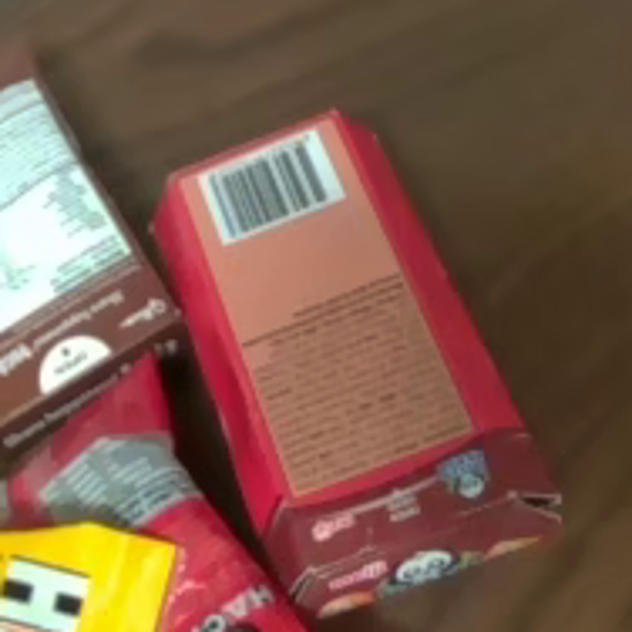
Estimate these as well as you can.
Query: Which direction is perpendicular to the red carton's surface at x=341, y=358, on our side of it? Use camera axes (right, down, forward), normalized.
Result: [-0.15, -0.50, -0.85]
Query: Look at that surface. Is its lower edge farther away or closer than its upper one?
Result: closer
